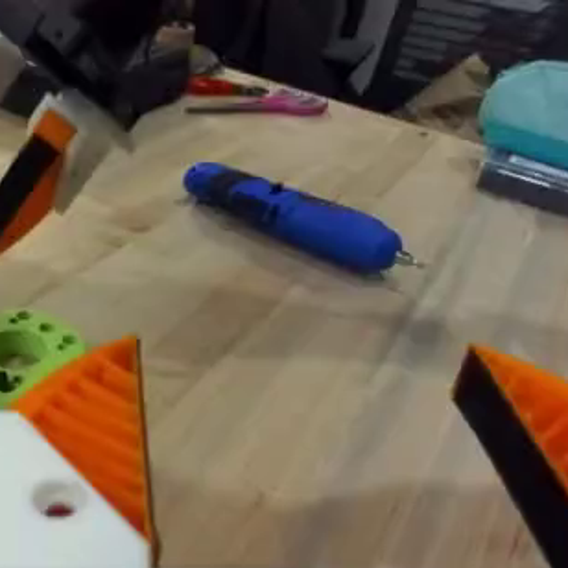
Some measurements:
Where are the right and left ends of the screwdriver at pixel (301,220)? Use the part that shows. (422,268) and (185,174)
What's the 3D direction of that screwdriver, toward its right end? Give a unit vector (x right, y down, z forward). x=0.87, y=0.40, z=-0.29
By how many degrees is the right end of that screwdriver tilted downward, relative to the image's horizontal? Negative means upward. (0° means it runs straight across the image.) 22
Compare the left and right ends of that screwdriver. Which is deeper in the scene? left
